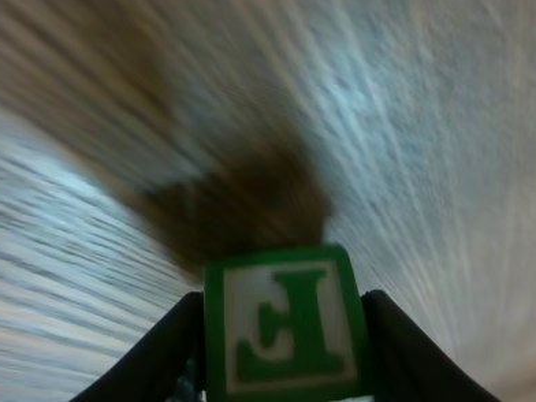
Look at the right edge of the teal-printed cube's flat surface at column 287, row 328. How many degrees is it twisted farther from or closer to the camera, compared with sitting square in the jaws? 2 degrees farther from the camera
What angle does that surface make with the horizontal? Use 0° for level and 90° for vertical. 78 degrees
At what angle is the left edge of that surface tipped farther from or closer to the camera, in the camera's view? 2 degrees closer to the camera
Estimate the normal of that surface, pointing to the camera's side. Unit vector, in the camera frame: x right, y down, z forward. [0.00, -0.38, -0.93]
